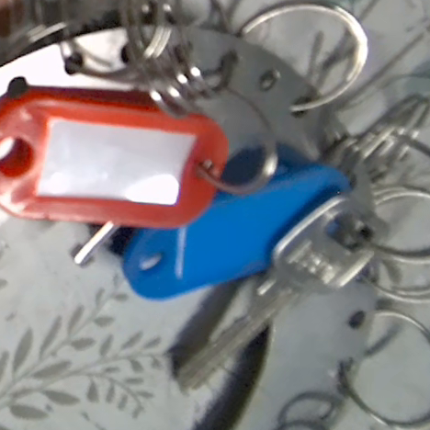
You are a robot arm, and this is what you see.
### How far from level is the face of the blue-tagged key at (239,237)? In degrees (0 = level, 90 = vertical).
7 degrees

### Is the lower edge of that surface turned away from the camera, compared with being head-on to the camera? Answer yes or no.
yes

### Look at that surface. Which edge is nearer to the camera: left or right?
the left edge

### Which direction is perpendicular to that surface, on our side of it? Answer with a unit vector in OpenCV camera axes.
[0.61, 0.56, -0.57]

